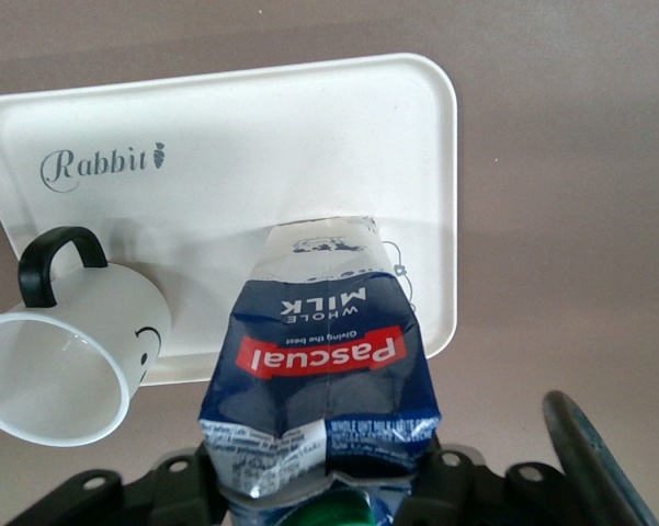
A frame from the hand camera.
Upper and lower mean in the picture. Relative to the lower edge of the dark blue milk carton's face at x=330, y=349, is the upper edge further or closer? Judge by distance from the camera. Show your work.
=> Normal (right, down, forward): [-0.11, -0.91, -0.39]
Result: further
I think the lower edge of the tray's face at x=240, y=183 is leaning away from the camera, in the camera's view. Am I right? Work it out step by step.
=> Normal (right, down, forward): [-0.04, 0.39, -0.92]
Result: yes
